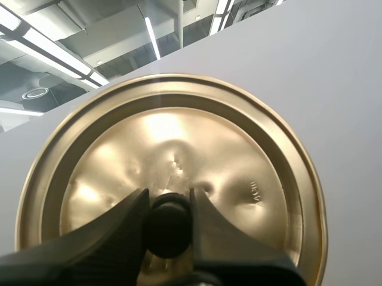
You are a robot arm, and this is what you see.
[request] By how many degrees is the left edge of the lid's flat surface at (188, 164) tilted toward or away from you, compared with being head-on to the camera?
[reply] 4° away
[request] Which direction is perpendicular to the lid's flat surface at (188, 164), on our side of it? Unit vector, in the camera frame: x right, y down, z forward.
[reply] (-0.05, -0.13, -0.99)
